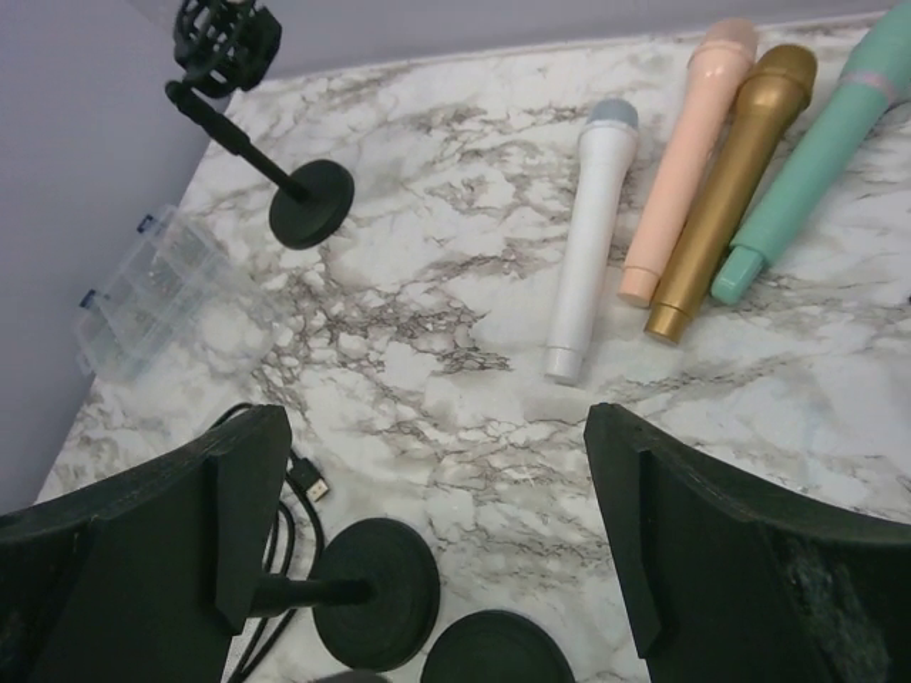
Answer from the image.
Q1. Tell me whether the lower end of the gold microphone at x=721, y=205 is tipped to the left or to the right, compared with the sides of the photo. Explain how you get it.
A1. Ends: lower x=658, y=339; upper x=797, y=45
Result: left

